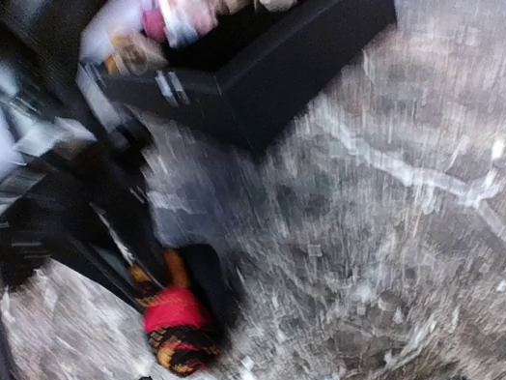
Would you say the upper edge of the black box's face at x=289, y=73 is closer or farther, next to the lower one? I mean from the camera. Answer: Closer
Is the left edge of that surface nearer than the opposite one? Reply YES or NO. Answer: YES
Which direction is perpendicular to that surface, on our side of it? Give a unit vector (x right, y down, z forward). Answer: (0.67, 0.33, -0.67)
